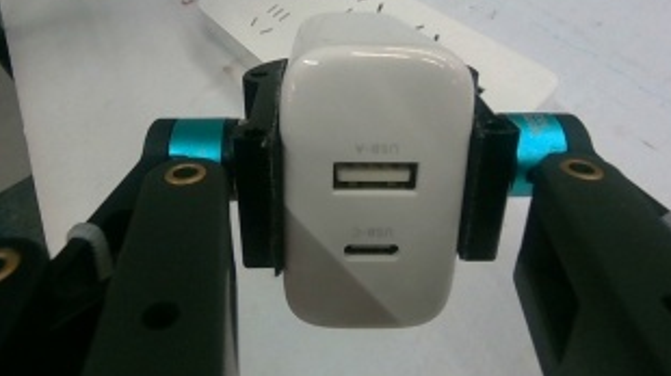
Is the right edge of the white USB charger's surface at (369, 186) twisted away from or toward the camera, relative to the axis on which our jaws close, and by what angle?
Toward by 1°.

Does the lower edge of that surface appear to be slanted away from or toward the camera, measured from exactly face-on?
Away.

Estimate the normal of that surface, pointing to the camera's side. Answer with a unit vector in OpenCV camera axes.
(0.02, 0.42, -0.91)

